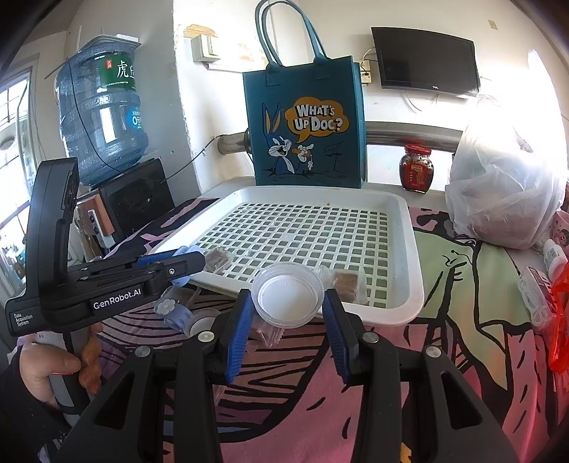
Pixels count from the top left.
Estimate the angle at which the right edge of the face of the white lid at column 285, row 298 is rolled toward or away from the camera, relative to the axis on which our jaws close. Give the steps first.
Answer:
Normal (right, down, forward): [0.02, -0.65, -0.76]
Line between the fingertips: [1.00, 0.00, 0.00]
Result: 1 degree away
